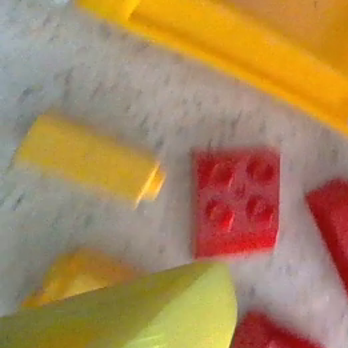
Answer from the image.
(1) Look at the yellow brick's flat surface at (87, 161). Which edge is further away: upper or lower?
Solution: Lower.
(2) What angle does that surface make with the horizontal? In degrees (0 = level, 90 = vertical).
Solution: 1°.
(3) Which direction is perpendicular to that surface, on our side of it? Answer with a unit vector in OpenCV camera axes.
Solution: (0.10, 0.21, -0.97)
